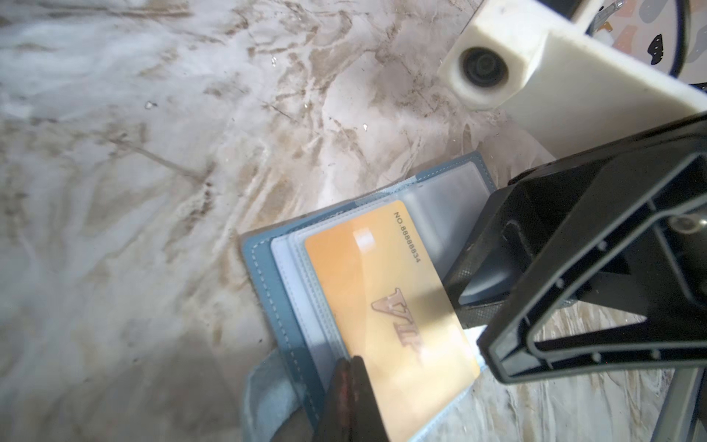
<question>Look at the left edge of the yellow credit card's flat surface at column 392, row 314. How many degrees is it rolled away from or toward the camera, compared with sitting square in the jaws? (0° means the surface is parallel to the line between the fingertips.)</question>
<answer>20° toward</answer>
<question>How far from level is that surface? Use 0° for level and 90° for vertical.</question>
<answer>6°</answer>
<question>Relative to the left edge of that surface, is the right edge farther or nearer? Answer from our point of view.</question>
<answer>farther</answer>
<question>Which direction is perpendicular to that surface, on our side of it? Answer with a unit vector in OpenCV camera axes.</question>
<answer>x=0.35, y=-0.32, z=-0.88</answer>
